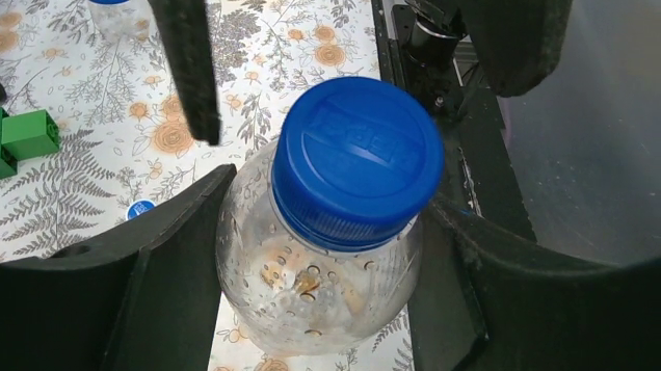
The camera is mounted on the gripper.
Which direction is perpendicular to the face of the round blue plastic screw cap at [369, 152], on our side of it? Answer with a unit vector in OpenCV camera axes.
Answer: (0.15, -0.38, -0.91)
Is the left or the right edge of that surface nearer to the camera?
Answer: Left
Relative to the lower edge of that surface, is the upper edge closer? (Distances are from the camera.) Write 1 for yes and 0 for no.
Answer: 0
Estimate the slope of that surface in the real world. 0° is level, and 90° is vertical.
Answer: 5°
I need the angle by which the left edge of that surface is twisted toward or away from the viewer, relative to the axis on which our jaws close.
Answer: 8° toward
